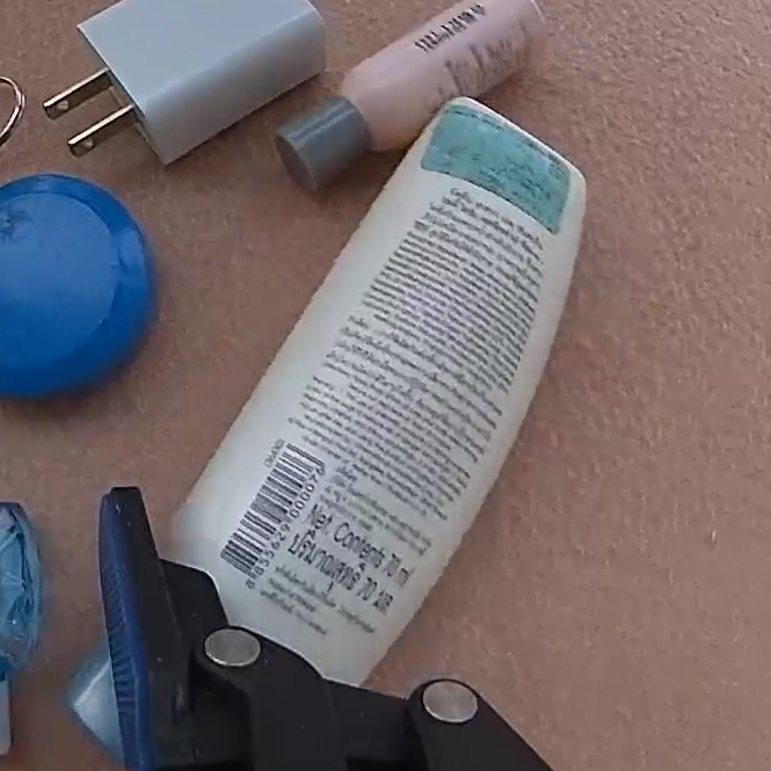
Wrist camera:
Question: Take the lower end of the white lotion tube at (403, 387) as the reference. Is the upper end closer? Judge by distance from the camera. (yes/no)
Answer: no

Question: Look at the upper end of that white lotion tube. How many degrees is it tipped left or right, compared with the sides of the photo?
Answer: 28 degrees right

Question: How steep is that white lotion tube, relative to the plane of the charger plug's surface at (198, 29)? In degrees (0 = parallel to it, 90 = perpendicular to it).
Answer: 1 degree

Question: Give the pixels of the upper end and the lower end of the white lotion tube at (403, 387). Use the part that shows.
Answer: (523, 125) and (248, 632)

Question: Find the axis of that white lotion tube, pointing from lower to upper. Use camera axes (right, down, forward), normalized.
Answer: (0.48, -0.84, 0.24)

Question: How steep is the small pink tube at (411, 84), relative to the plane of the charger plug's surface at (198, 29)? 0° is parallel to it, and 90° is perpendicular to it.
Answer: 4 degrees

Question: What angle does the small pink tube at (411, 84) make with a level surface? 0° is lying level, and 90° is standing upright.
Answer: 3 degrees

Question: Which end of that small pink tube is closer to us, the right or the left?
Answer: the left end

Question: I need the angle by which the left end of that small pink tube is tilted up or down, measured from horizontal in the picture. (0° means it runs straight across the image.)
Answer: 34 degrees down

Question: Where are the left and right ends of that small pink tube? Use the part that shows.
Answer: (286, 168) and (534, 1)

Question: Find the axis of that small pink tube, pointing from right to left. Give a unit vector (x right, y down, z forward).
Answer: (-0.83, 0.54, -0.14)

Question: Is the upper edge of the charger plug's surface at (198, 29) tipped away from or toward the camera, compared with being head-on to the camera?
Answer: away from the camera

